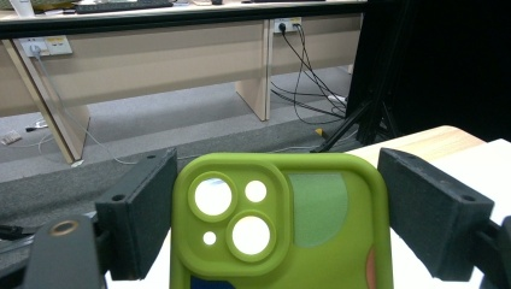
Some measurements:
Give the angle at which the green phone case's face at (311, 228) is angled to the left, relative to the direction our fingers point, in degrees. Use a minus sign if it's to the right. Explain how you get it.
Normal (right, down, forward): (0.04, -0.07, -1.00)
Fingers: (0.00, -0.30, 0.95)
Result: -3
